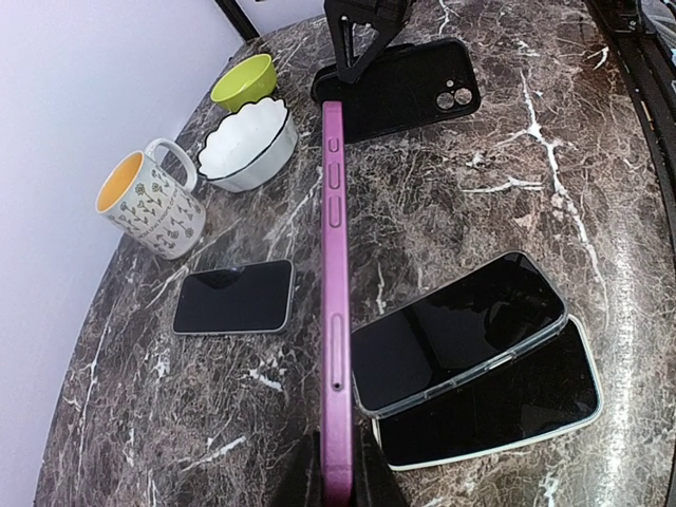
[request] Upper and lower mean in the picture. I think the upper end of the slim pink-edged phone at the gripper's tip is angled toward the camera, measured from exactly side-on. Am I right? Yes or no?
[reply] no
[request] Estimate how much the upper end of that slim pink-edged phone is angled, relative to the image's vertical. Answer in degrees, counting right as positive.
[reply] -1
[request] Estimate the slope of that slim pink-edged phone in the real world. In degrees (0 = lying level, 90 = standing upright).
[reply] 1 degree
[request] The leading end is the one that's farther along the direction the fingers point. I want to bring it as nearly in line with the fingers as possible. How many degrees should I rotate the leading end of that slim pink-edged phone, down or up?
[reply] turn it down by 36 degrees
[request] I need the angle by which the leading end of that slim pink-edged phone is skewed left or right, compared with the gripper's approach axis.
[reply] 0 degrees
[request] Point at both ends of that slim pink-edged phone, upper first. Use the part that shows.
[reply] (332, 101) and (338, 506)
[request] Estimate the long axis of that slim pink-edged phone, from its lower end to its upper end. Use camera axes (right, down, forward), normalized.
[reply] (-0.02, -0.87, 0.50)
